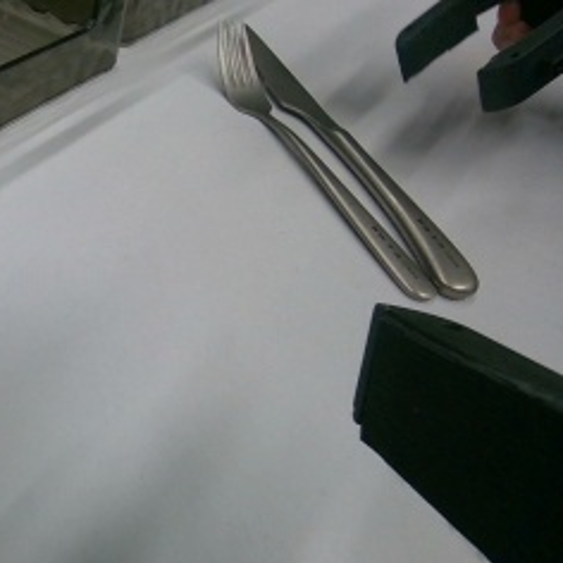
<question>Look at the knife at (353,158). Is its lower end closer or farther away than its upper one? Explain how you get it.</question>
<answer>Ends: lower (478,290); upper (240,39)
Axis, upper to lower (right, down, forward): x=0.44, y=0.74, z=-0.51
Result: Closer</answer>
